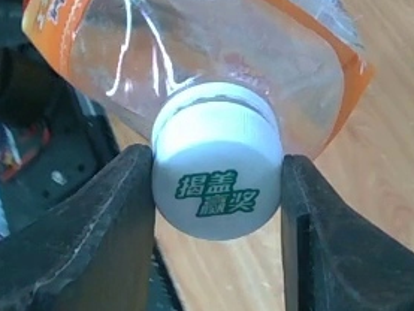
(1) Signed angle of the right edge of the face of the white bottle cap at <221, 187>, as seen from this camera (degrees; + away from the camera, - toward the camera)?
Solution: 1
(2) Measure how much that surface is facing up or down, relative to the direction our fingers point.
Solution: up by 18°
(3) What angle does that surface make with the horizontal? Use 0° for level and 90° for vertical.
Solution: 57°
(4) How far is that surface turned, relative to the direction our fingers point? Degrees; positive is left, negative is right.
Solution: -3
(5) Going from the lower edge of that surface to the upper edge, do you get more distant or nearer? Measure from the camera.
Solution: nearer
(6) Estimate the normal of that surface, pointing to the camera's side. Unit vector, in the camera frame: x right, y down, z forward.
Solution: x=0.00, y=0.63, z=-0.78
